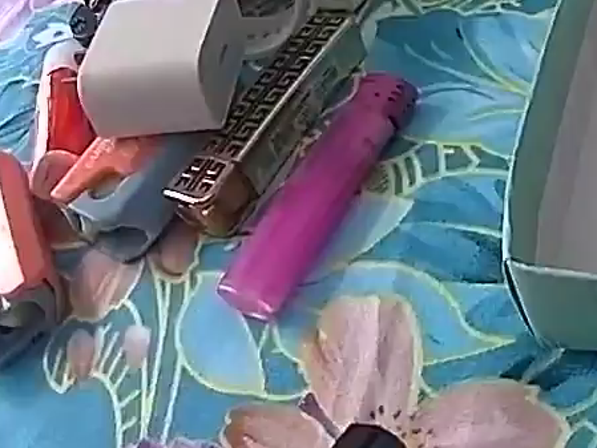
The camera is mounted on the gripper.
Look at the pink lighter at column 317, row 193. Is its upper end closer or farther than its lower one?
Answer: Farther
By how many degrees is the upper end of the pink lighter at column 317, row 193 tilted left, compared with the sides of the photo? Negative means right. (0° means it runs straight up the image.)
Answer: -34
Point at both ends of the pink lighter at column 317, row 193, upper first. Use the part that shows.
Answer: column 400, row 75 and column 241, row 314
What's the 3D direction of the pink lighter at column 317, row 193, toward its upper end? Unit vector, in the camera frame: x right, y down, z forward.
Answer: (0.54, -0.77, 0.33)
